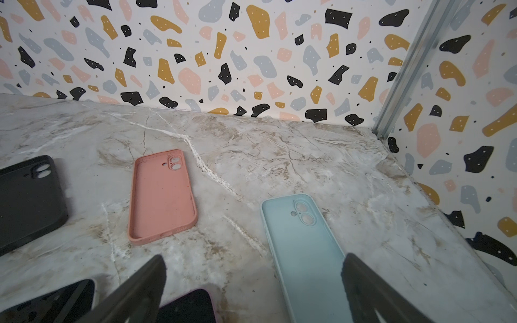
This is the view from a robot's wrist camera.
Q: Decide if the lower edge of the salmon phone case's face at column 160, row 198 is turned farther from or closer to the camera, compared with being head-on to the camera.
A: closer to the camera
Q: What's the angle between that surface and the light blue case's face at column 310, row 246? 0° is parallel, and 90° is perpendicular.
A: 2°
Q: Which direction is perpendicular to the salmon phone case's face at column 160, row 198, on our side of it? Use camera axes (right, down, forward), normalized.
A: [0.06, -0.77, -0.63]
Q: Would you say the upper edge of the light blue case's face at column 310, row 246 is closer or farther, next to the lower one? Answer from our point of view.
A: farther
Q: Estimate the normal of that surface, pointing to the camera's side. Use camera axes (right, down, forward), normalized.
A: [0.02, -0.77, -0.63]
